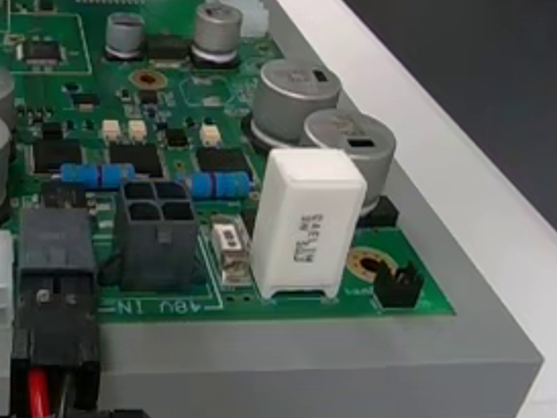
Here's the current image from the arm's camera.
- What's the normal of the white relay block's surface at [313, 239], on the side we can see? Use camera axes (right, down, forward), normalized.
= [0.23, 0.59, -0.77]
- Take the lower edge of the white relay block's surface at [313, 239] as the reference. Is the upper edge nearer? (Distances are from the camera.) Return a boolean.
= True
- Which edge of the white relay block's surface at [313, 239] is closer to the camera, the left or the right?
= Left.
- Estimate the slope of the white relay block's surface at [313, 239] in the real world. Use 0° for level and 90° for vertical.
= 88 degrees.
